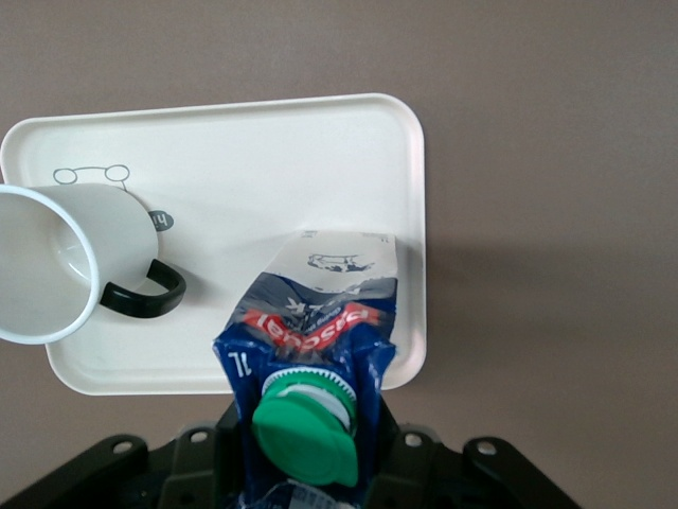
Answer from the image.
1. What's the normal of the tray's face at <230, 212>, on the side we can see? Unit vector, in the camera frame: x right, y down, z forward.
[-0.06, 0.22, -0.97]
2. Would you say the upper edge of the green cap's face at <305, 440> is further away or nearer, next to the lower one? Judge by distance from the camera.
nearer
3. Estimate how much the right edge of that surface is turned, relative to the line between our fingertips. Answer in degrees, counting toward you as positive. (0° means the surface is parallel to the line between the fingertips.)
12
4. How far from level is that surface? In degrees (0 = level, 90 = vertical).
10°
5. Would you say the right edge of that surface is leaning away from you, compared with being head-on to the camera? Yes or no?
no
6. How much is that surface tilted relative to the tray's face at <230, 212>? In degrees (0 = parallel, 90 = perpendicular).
10°
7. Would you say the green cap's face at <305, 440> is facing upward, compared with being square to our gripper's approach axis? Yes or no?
no
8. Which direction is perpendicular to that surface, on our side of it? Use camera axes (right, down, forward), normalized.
[-0.21, 0.29, -0.93]
